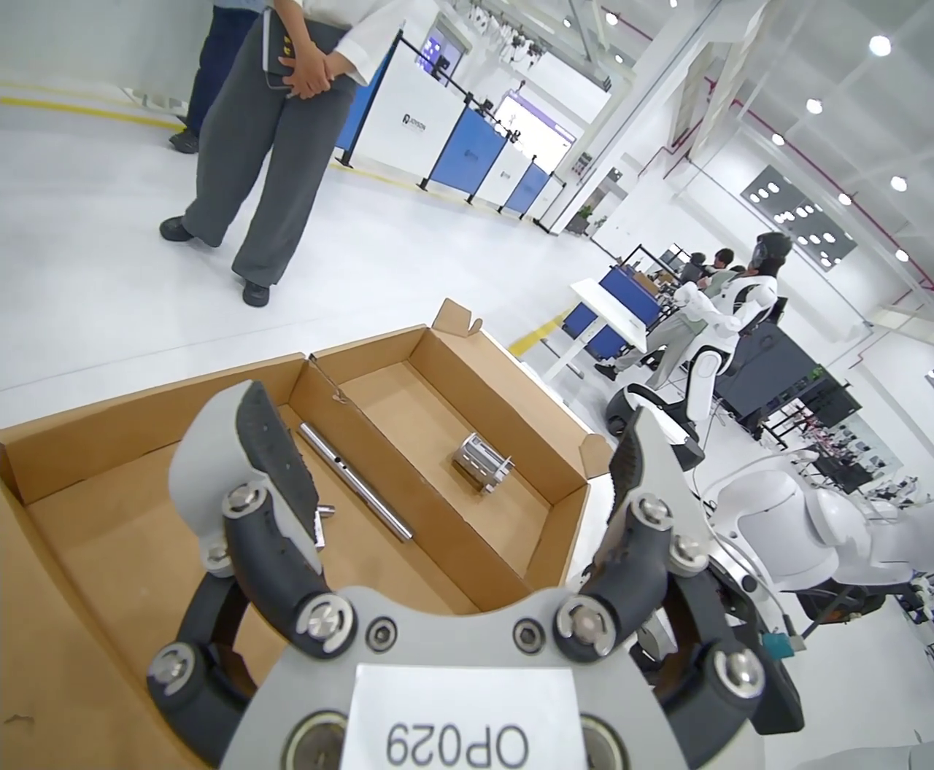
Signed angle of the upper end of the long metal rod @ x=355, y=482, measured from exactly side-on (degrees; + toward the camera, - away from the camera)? -8
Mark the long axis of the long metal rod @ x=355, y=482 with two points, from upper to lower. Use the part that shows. x=300, y=424 and x=411, y=540
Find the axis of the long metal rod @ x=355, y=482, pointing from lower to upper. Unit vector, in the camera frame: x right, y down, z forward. [-0.73, -0.68, 0.11]
